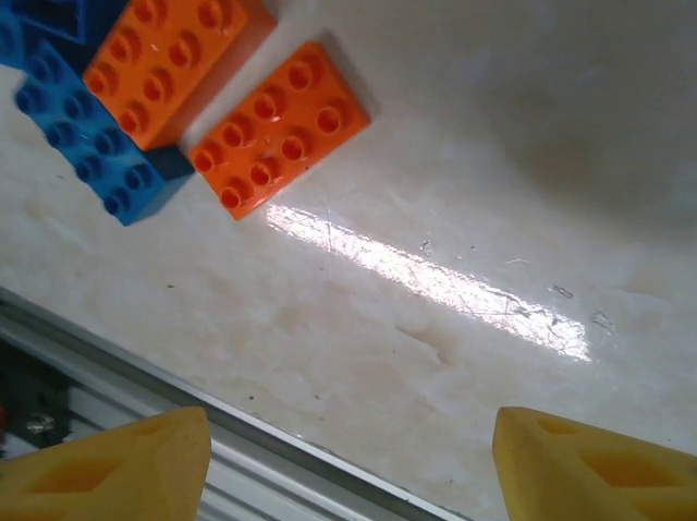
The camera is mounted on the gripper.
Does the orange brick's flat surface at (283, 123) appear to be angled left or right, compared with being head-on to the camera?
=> left
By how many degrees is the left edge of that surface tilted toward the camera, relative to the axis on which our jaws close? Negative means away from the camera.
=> -18
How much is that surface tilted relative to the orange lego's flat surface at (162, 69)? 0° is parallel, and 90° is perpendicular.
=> 1 degree
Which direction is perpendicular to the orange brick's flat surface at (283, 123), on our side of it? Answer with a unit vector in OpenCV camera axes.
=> x=-0.30, y=0.39, z=-0.87
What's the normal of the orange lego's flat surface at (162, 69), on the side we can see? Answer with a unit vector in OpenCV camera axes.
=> x=-0.29, y=0.38, z=-0.88
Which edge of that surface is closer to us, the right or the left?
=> right
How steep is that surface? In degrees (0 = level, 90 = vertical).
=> 0 degrees
